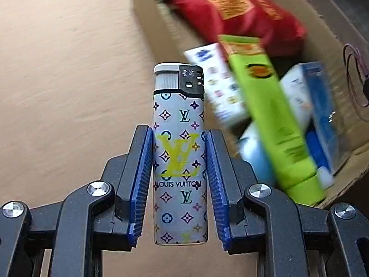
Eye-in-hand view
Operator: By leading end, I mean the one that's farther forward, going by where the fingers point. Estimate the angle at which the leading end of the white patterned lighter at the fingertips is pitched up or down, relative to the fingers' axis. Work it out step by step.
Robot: Ends: upper 179,63; lower 182,245
Axis, lower to upper (right, down, forward): [-0.02, -0.99, 0.13]
Fingers: [-0.03, -0.52, 0.86]
Result: up by 52 degrees
